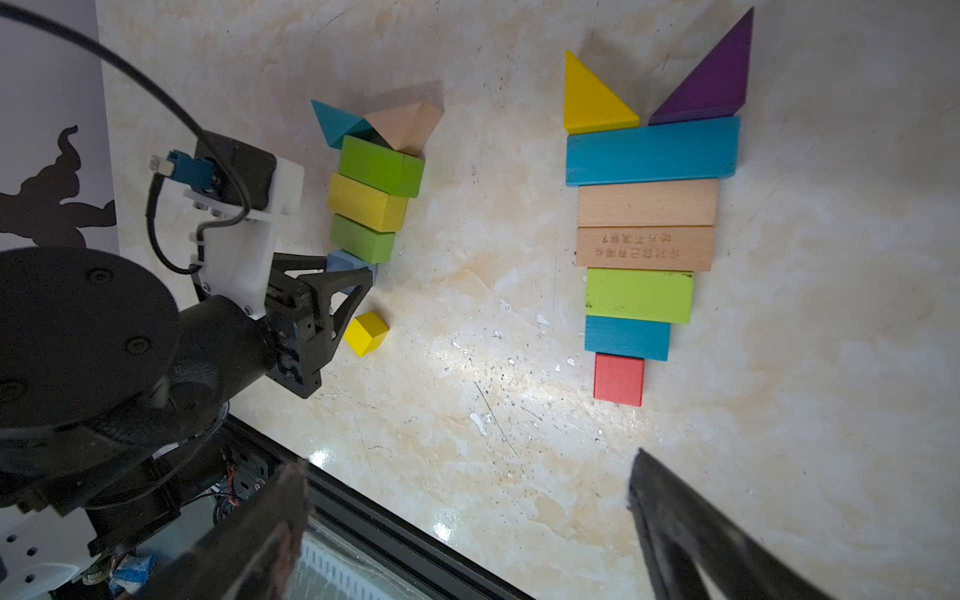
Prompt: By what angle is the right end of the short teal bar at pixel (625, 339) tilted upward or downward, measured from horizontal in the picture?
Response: 6° down.

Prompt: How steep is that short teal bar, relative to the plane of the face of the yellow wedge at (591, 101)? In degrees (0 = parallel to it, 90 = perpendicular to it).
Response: 0°.

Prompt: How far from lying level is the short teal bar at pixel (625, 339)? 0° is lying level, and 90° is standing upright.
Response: 0°.

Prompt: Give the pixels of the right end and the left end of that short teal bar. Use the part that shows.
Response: (670, 343) and (584, 335)

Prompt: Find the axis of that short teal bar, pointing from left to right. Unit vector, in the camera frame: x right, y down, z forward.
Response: x=0.92, y=0.06, z=-0.38

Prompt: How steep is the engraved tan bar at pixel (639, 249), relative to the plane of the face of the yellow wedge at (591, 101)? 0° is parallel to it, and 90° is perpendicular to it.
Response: 0°.

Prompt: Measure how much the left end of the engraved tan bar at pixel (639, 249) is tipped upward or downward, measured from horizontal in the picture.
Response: 2° up.

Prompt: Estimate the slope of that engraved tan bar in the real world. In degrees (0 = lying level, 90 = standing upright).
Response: 0°.

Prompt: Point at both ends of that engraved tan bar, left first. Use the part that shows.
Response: (576, 246) and (713, 252)

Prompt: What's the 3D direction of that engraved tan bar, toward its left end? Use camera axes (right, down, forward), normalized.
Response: x=-0.92, y=-0.10, z=0.37

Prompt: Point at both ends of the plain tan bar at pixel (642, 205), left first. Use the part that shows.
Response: (577, 208) and (717, 201)

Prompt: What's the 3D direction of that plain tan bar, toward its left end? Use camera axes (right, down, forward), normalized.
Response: x=-0.92, y=-0.06, z=0.38

